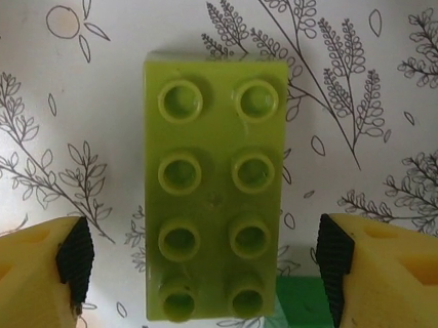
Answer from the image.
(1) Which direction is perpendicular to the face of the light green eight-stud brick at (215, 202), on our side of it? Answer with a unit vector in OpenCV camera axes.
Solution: (0.13, 0.41, -0.90)
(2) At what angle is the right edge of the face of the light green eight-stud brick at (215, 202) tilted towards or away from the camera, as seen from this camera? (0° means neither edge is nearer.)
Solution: away from the camera by 8 degrees
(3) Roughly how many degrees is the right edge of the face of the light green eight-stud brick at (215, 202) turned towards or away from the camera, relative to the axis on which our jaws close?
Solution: away from the camera by 5 degrees
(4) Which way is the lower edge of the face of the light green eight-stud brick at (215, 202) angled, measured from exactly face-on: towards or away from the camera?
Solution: away from the camera
